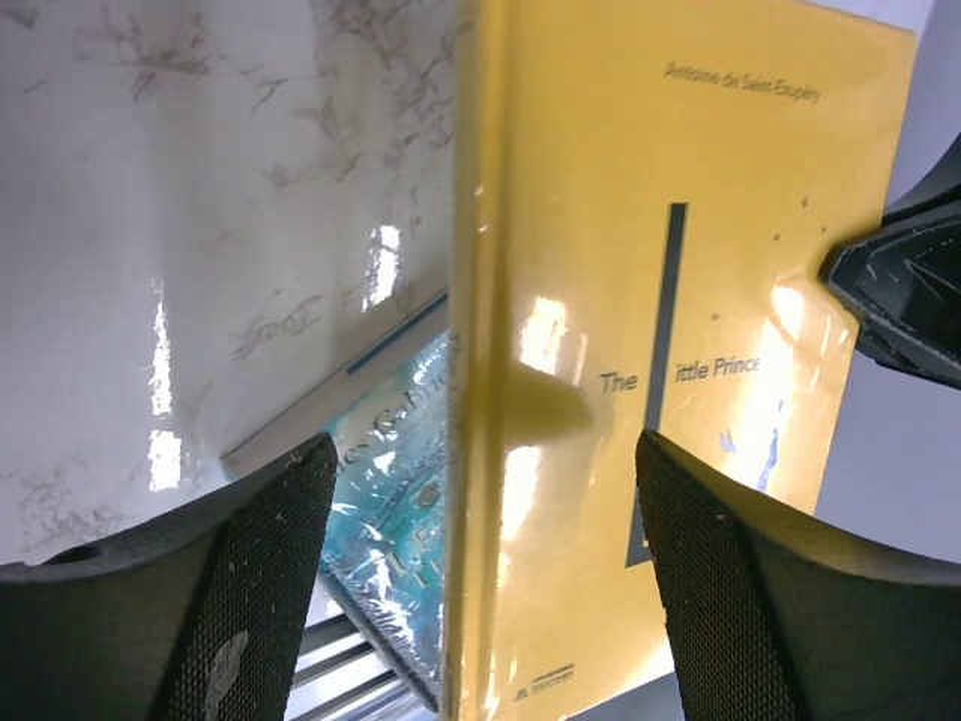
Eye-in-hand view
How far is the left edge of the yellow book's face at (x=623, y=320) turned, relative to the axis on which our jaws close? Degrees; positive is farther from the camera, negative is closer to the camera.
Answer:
-29
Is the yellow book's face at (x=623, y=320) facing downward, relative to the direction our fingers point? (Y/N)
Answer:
N
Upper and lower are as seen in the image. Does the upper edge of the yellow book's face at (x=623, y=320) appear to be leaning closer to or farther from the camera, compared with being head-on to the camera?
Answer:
closer
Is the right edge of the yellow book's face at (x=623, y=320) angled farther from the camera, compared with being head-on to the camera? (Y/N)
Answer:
Y
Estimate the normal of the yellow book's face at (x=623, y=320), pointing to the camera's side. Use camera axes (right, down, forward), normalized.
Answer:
x=0.47, y=0.27, z=-0.84
